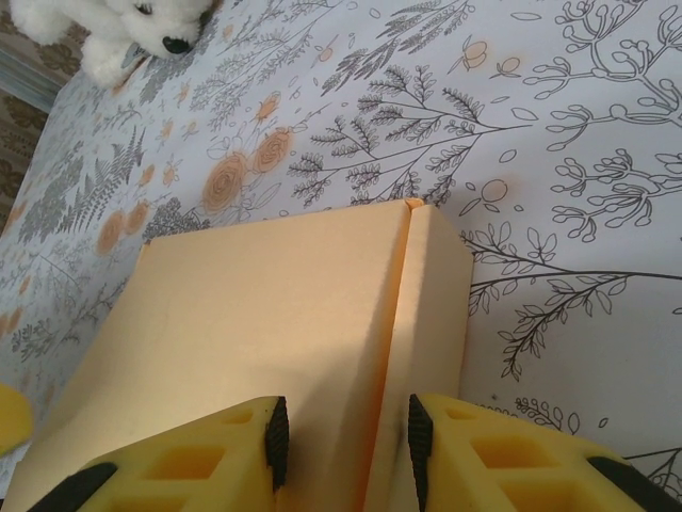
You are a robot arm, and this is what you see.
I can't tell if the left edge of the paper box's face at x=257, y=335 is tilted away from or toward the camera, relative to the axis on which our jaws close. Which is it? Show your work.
Normal (right, down, forward): [-0.53, -0.48, -0.70]
Line between the fingertips: [1.00, -0.02, -0.01]
Result: away

